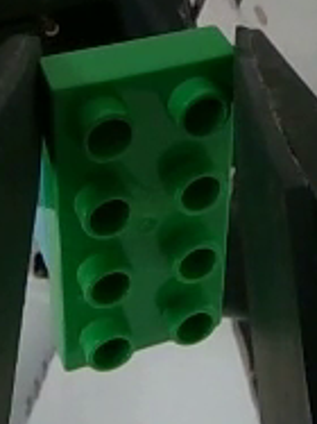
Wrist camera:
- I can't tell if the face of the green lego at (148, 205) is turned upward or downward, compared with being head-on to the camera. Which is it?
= downward
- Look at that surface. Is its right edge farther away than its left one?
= yes
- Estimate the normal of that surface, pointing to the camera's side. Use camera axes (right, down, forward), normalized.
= [0.29, 0.65, -0.70]
